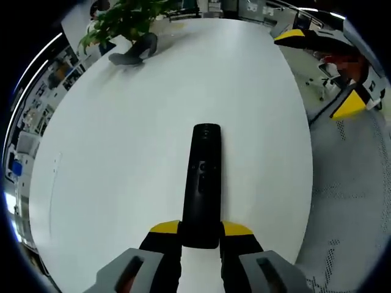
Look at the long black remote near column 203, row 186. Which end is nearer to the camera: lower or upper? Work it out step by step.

Ends: upper column 206, row 123; lower column 200, row 248
Axis, lower to upper (right, down, forward): [0.08, -0.86, 0.51]
Result: the lower end

